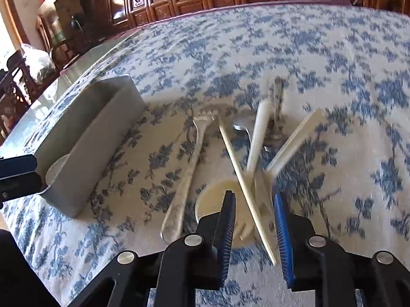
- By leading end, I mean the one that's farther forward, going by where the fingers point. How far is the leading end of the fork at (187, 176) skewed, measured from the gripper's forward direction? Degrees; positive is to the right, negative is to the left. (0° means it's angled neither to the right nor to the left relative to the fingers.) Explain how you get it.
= Ends: upper (210, 108); lower (168, 244)
Axis, lower to upper (right, down, forward): [0.24, -0.79, 0.57]
Fingers: [0.21, -0.30, 0.93]
Result: 7
